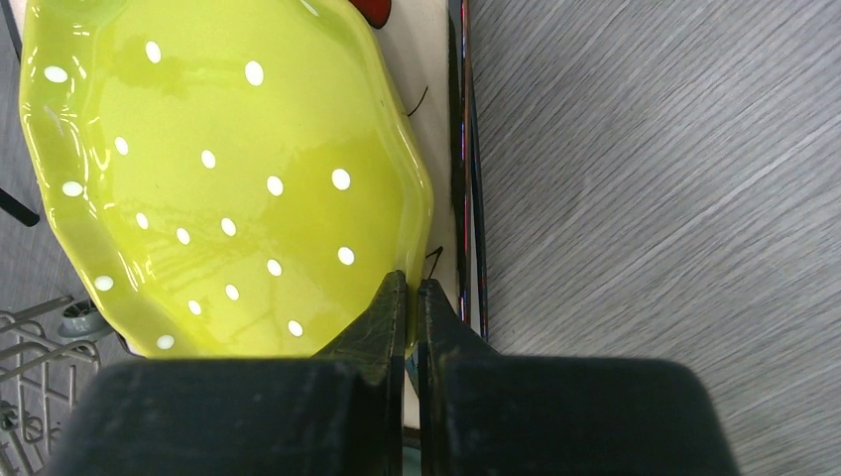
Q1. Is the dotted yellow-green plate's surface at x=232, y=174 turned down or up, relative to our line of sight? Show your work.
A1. Normal (right, down, forward): [-0.39, 0.32, -0.87]
Result: Down.

